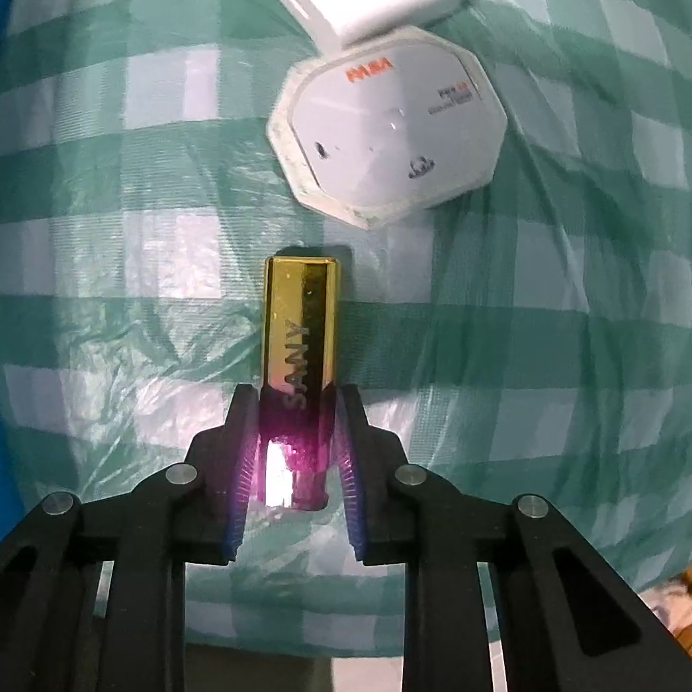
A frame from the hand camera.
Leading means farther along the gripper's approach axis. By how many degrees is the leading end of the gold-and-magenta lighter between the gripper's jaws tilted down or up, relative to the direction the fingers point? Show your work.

Ends: upper (300, 256); lower (296, 510)
Axis, lower to upper (right, down, forward): x=0.02, y=-0.99, z=-0.13
Fingers: x=-0.12, y=-0.37, z=0.92
Result: up by 75°

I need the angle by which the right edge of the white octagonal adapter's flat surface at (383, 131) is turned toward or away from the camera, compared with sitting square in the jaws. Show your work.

Normal (right, down, forward): x=0.04, y=0.26, z=-0.96
Line between the fingertips: x=0.99, y=-0.01, z=0.12
Result: toward by 4°

